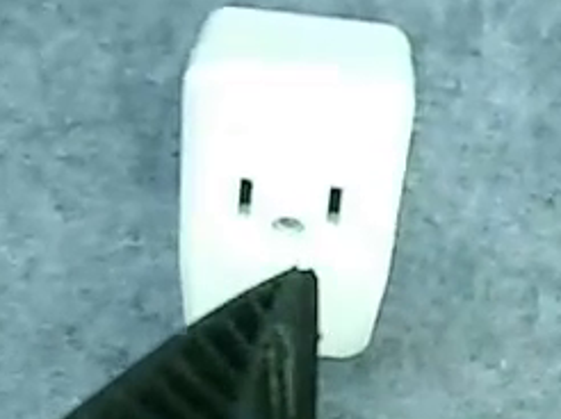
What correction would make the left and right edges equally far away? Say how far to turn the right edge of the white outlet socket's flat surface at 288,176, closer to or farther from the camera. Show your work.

Normal (right, down, forward): [-0.10, 0.53, -0.84]
Result: turn it 6° farther from the camera

